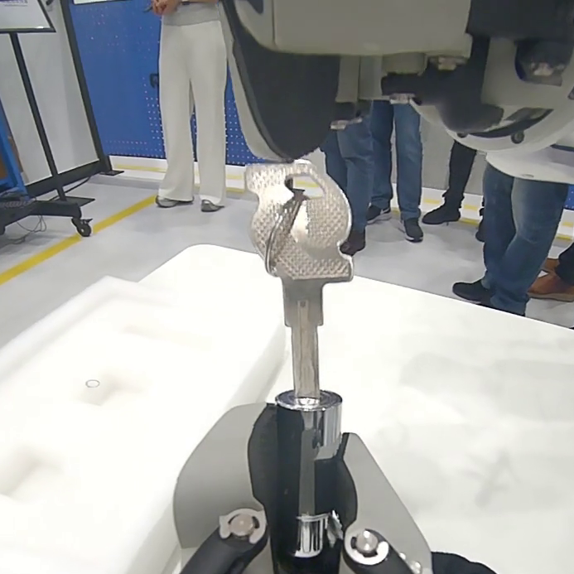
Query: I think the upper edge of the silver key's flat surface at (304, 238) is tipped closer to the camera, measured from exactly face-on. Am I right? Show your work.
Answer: Normal (right, down, forward): [-0.03, -0.13, -0.99]
Result: no
